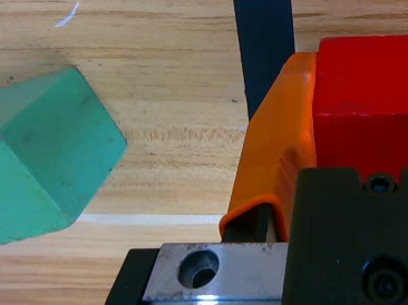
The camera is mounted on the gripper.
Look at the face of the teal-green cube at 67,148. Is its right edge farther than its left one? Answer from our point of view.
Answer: Yes.
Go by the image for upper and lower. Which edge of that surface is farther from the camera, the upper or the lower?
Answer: Upper.
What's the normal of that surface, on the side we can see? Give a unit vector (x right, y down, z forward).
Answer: x=0.85, y=-0.20, z=-0.49
